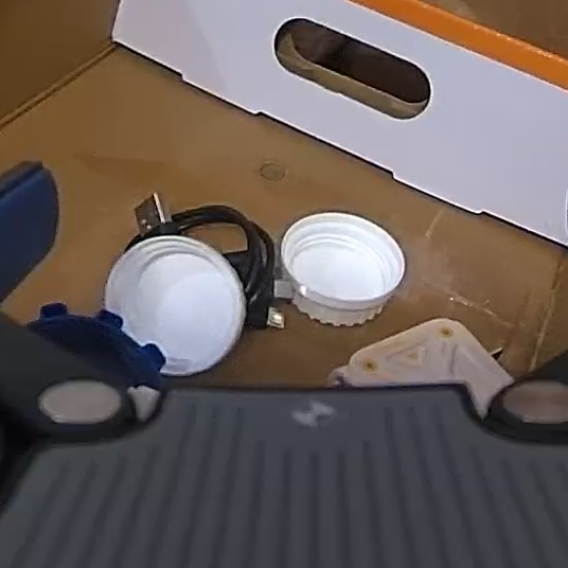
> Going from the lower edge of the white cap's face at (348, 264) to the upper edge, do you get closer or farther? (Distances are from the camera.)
farther
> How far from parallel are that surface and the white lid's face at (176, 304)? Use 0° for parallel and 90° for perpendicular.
19°
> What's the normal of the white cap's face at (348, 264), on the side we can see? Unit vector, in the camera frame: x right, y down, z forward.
(0.06, -0.62, -0.78)
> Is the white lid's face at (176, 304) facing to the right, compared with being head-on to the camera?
no
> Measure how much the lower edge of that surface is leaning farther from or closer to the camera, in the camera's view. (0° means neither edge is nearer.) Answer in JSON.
{"direction": "closer", "degrees": 20}
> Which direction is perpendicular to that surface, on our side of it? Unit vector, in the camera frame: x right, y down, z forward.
(-0.08, -0.36, -0.93)
